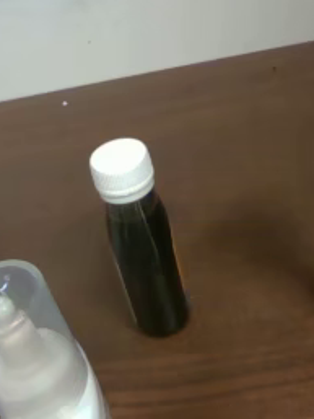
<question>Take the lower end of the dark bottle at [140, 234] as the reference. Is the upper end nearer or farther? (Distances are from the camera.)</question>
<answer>Nearer</answer>
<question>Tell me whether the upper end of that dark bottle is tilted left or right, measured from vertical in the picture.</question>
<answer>Left</answer>
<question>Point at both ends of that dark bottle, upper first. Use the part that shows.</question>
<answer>[114, 140] and [169, 334]</answer>
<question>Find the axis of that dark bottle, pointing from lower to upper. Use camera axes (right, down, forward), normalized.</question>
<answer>(-0.22, -0.82, -0.52)</answer>
